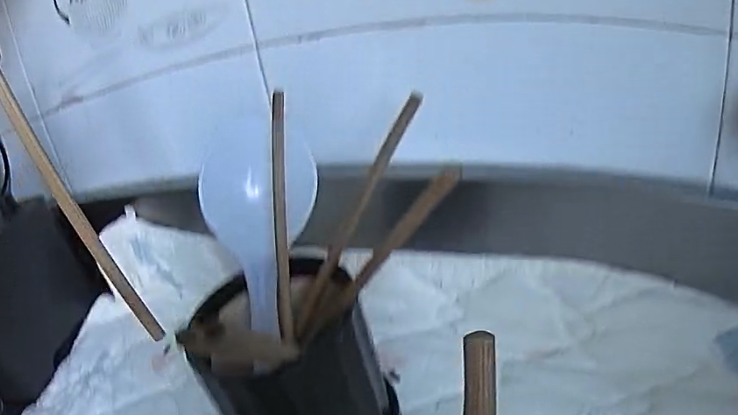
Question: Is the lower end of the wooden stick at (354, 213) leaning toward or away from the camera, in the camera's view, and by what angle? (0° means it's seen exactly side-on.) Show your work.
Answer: Ends: lower (297, 337); upper (419, 93)
Axis, upper to lower (right, down, forward): [-0.44, 0.89, 0.10]
Result: 7 deg away from the camera

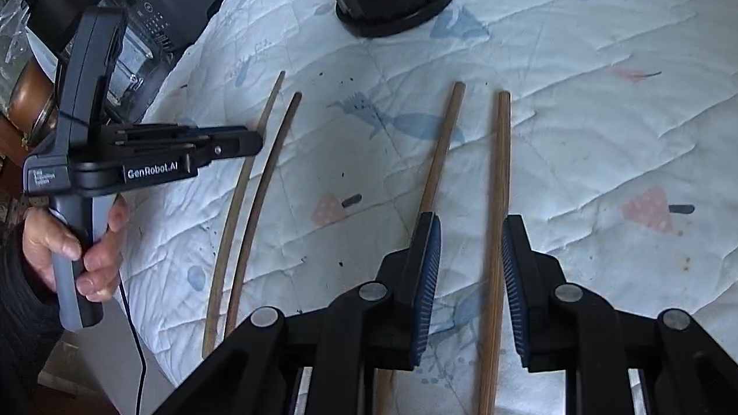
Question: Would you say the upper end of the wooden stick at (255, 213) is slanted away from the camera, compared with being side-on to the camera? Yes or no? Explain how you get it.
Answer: Ends: upper (298, 91); lower (227, 338)
Axis, lower to upper (right, down, forward): [0.20, -0.93, 0.31]
Result: yes

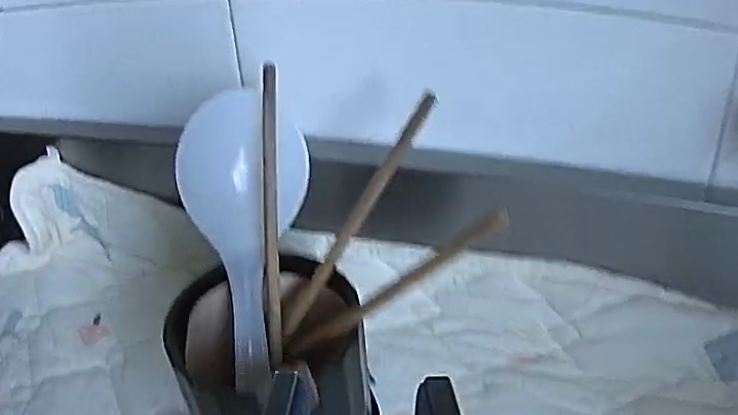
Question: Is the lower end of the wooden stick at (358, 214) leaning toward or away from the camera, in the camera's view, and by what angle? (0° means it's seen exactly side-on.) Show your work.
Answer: Ends: lower (283, 335); upper (433, 93)
Axis, upper to lower (right, down, forward): [-0.53, 0.84, 0.09]
Result: 7 deg away from the camera

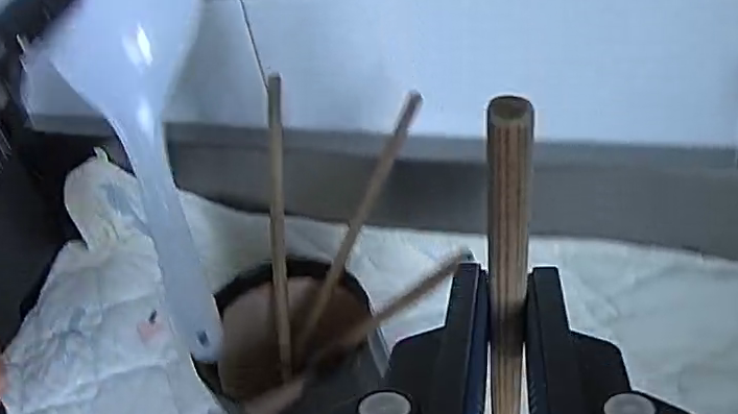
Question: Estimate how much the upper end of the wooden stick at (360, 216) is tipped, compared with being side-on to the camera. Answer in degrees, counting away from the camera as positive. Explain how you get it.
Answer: Ends: upper (419, 94); lower (304, 338)
Axis, lower to upper (right, down, forward): [0.42, -0.88, -0.21]
Result: -14

